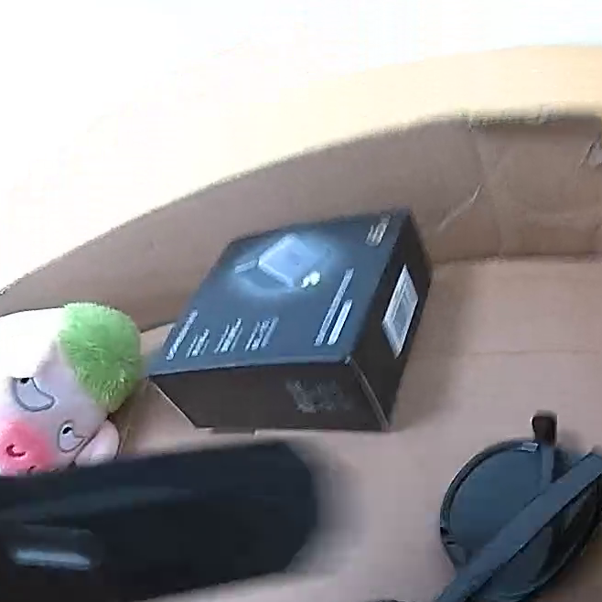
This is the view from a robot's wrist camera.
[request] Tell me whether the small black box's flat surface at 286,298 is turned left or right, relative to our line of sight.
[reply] Left.
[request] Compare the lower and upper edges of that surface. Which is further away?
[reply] Upper.
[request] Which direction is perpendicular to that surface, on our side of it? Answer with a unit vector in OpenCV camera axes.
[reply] (-0.40, -0.72, -0.57)
